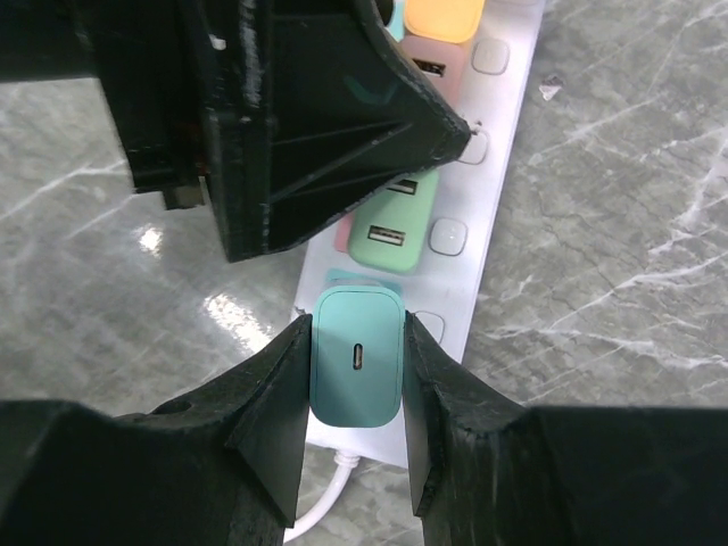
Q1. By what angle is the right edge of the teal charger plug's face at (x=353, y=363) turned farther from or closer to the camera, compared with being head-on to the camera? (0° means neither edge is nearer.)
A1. farther by 2 degrees

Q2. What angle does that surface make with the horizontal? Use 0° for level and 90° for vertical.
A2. 8 degrees

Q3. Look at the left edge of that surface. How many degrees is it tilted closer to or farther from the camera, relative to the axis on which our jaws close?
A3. closer by 5 degrees

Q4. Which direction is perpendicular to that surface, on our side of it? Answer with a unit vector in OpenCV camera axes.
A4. (0.06, -0.02, -1.00)

